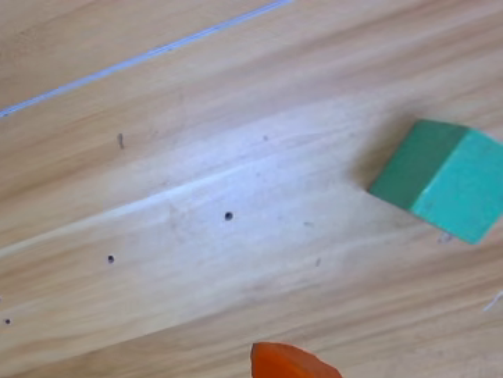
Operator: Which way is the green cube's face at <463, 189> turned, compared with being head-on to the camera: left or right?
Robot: Right
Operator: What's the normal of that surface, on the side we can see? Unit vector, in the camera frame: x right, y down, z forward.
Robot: (0.27, 0.21, -0.94)
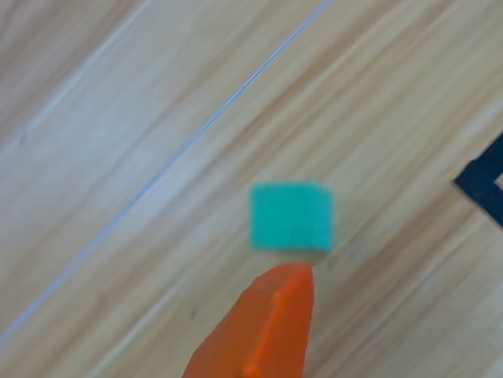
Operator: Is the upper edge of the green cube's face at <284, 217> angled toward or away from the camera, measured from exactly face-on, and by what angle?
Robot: 7 degrees away from the camera
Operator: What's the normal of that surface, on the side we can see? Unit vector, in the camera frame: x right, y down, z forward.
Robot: (-0.40, -0.17, -0.90)
